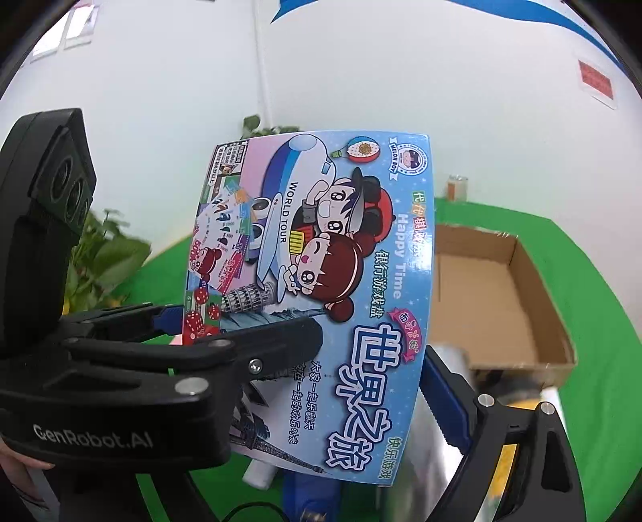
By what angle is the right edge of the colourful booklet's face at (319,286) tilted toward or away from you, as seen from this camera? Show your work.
Normal (right, down, forward): x=-0.24, y=-0.16, z=-0.96
Result: 14° toward me
